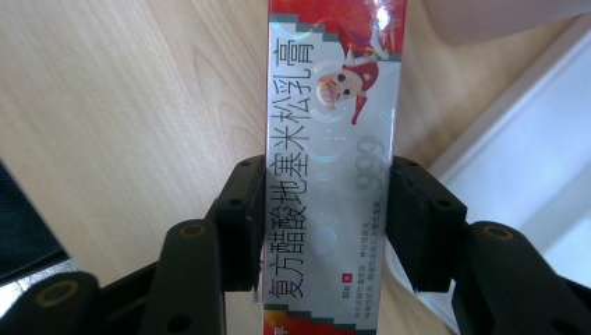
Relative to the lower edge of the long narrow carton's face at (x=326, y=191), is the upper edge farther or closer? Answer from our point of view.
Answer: closer
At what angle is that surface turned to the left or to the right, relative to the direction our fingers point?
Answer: 1 deg to the left
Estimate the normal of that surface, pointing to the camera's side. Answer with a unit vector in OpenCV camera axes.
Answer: x=0.00, y=0.12, z=-0.99
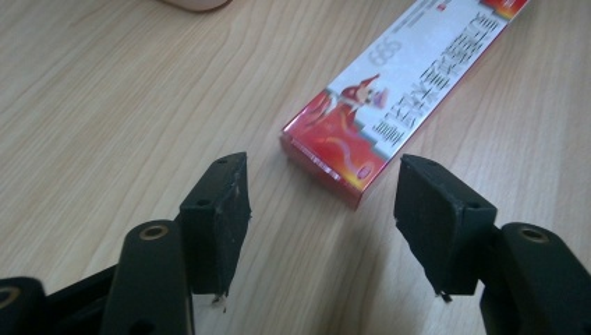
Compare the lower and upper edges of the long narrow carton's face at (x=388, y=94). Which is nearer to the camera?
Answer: the lower edge
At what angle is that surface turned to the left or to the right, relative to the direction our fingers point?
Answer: 4 deg to the left
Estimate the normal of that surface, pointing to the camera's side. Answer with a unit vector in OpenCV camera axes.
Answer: x=-0.06, y=-0.38, z=-0.92
